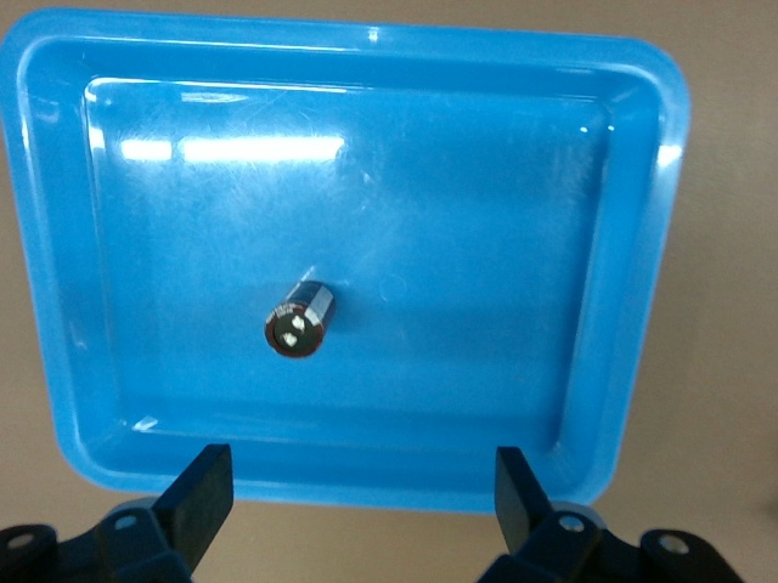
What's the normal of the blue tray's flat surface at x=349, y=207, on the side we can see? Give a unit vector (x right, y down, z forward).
(-0.02, 0.27, -0.96)
